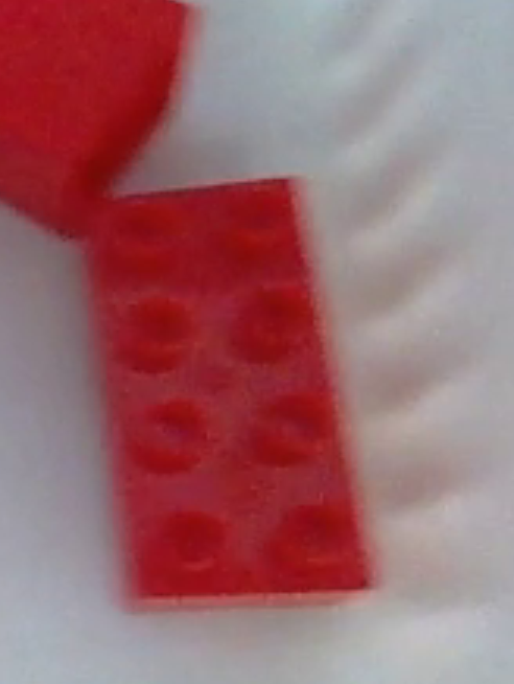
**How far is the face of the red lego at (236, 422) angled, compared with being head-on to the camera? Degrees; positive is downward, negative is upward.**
-12

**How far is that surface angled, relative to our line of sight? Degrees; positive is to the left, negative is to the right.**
-2

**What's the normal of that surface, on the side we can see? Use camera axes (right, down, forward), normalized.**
x=0.04, y=-0.27, z=-0.96

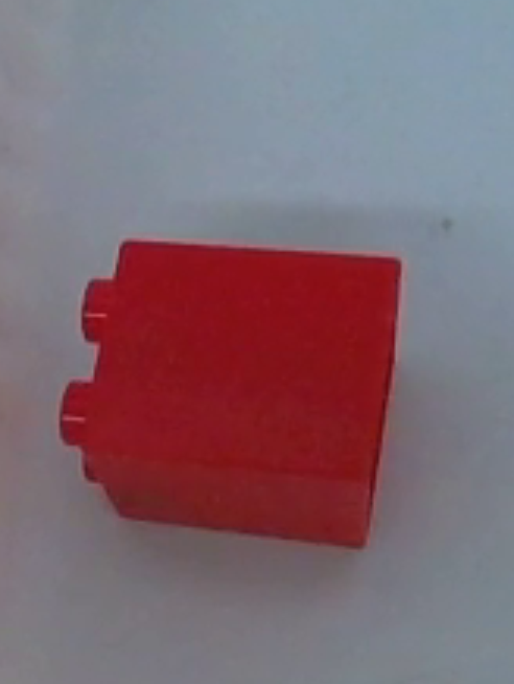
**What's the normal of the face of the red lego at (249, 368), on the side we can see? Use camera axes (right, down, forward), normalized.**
x=-0.05, y=-0.46, z=-0.88

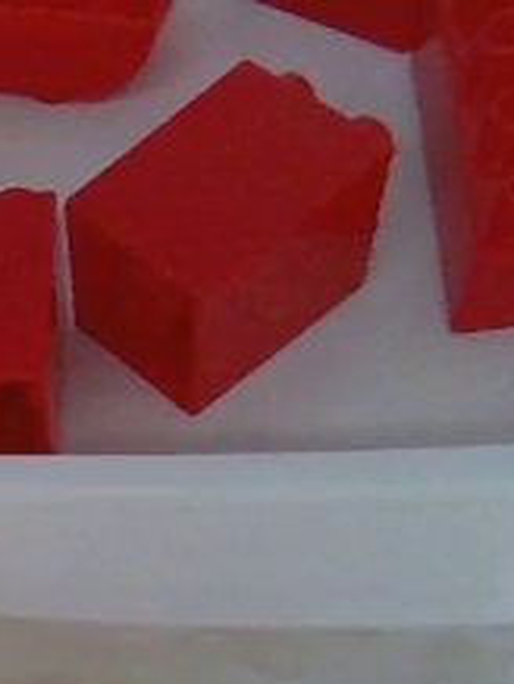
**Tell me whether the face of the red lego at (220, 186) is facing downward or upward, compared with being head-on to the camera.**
Up.

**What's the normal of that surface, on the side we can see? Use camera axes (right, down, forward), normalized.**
x=0.05, y=-0.60, z=-0.80

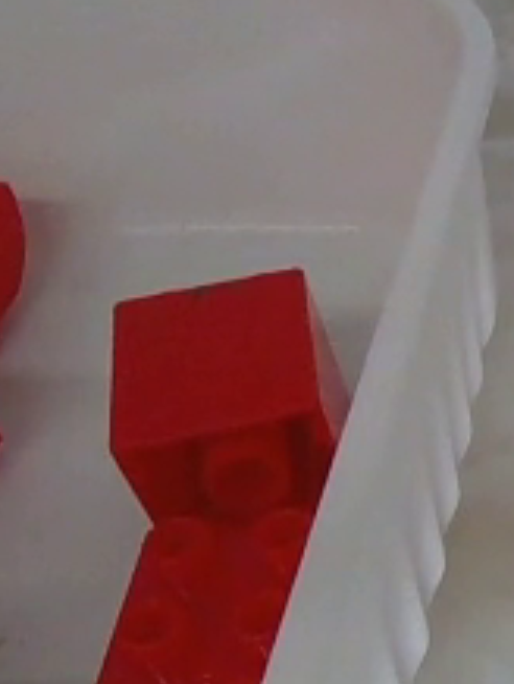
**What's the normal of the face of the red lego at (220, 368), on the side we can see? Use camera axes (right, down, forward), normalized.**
x=-0.26, y=-0.73, z=-0.63

